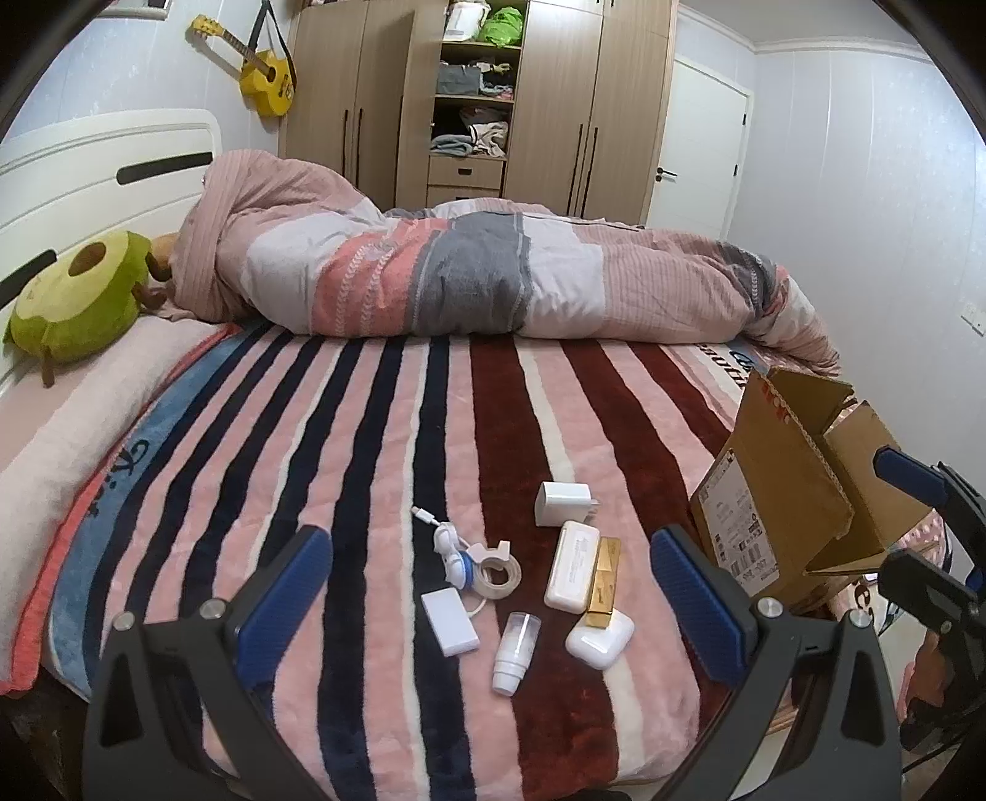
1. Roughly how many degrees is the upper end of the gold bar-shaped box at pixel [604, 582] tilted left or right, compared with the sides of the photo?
right by 8°
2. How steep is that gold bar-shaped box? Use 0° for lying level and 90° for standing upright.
2°
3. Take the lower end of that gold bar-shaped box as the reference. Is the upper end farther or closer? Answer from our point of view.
farther
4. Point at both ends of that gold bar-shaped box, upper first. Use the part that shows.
[610, 537] and [597, 627]
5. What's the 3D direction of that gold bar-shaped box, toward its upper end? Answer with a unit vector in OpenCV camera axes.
x=0.30, y=-0.53, z=0.80
